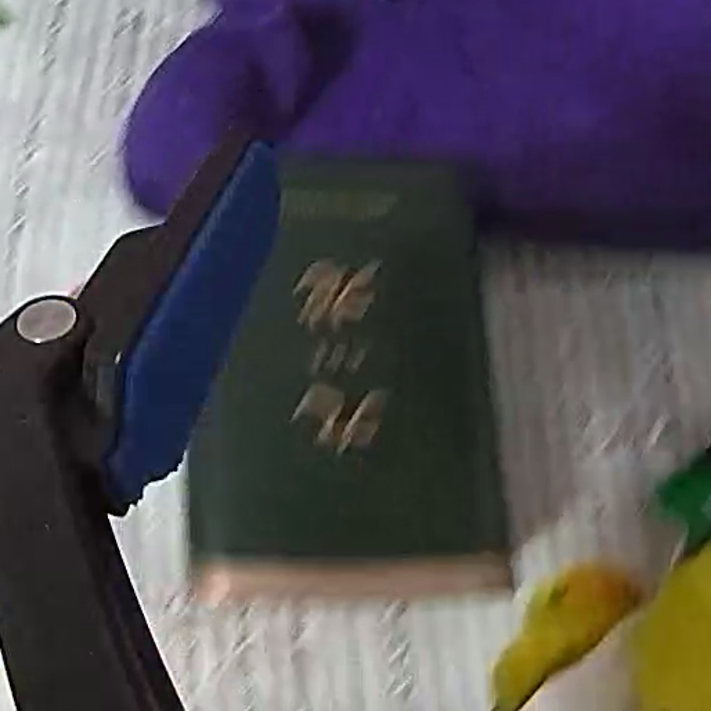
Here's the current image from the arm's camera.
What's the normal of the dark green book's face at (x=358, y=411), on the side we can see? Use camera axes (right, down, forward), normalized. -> [0.05, -0.21, -0.98]
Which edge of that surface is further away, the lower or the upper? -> The upper edge.
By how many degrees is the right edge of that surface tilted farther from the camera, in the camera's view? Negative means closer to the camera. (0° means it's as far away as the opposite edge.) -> 3
